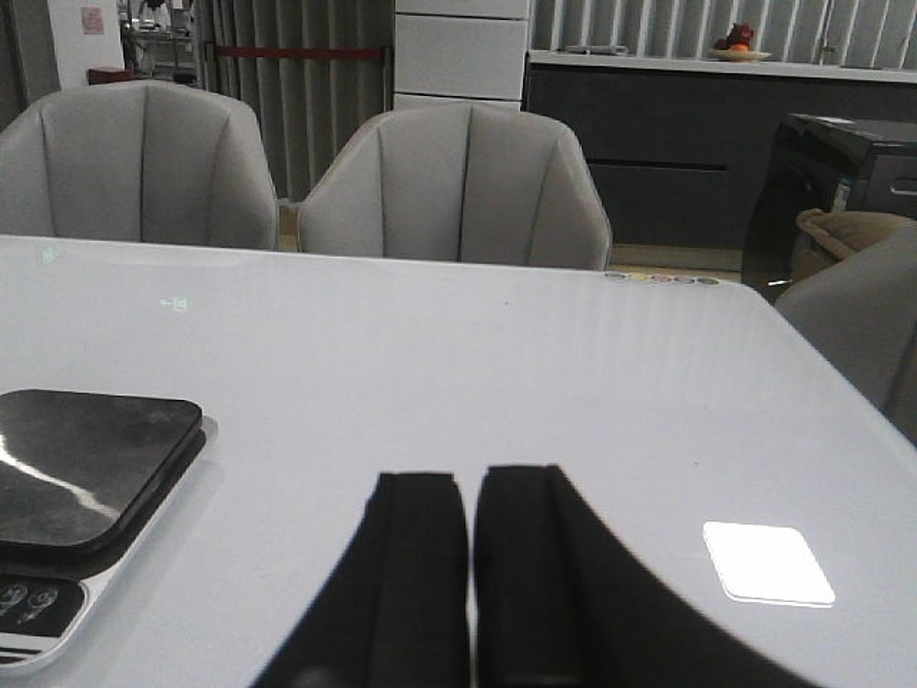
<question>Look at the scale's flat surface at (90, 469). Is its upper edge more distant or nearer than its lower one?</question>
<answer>More distant.</answer>
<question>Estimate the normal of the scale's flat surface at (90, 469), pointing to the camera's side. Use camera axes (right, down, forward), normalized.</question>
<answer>[0.05, -0.91, -0.41]</answer>
